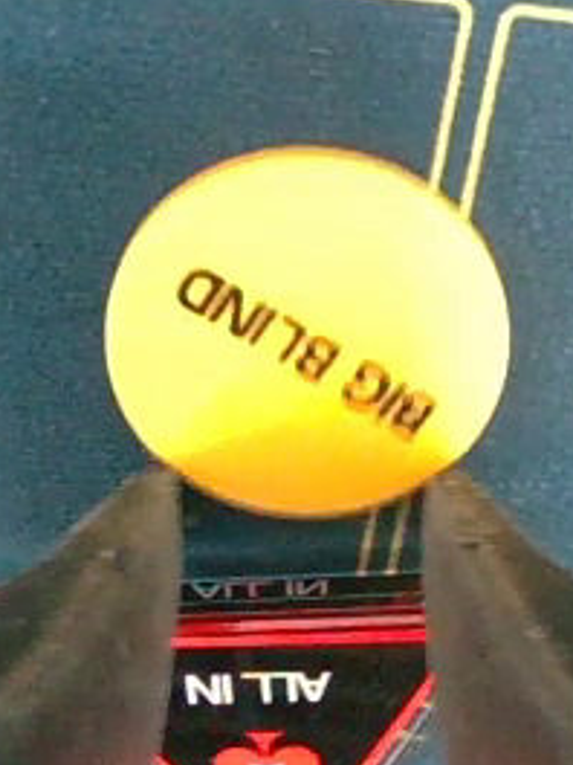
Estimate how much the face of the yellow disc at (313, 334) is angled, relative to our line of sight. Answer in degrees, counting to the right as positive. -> -2
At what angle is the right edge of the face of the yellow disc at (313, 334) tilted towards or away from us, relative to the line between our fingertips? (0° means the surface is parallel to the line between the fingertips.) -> Towards by 2°.
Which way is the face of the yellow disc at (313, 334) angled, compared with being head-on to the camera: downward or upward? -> Down.
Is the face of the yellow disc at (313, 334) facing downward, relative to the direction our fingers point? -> Nope.
